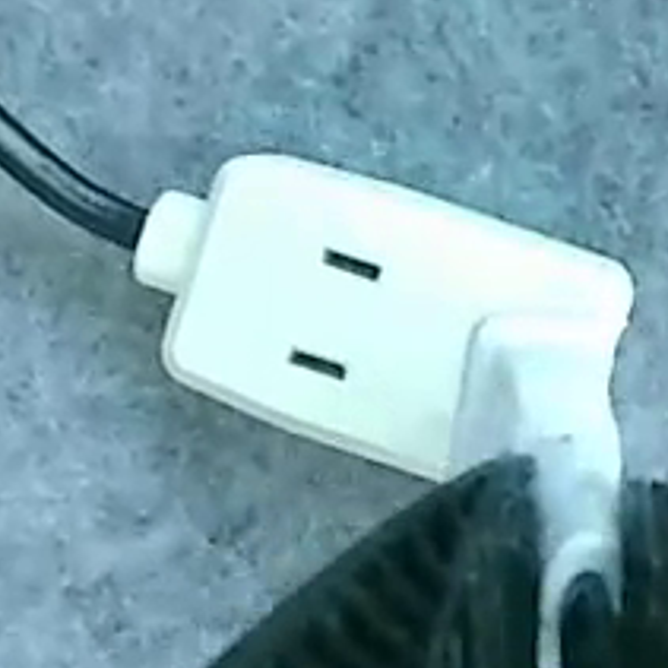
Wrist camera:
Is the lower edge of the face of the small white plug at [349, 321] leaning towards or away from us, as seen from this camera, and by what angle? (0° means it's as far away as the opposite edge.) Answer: 4° away
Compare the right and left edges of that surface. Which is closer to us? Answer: Right
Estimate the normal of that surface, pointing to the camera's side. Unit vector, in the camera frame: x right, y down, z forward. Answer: [-0.24, 0.08, -0.97]
